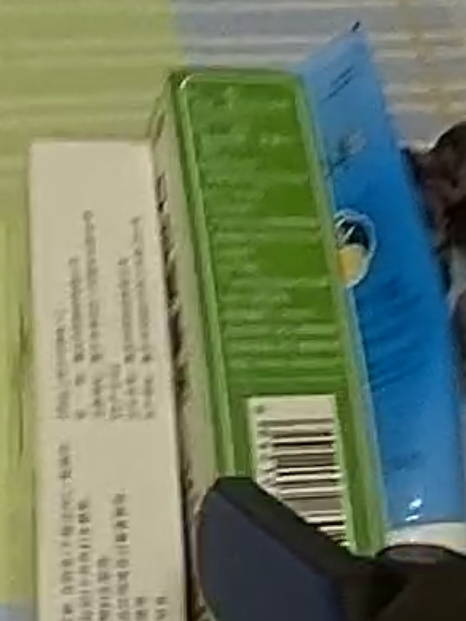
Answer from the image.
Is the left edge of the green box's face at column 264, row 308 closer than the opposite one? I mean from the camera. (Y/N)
Y

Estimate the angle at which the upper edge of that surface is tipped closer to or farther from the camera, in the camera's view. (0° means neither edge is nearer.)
Farther by 26°

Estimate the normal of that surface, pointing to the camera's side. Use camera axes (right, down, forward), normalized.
(0.24, -0.42, -0.87)

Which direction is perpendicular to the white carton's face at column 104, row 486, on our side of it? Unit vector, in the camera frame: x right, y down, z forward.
(0.19, -0.43, -0.88)

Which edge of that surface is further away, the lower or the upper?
Upper

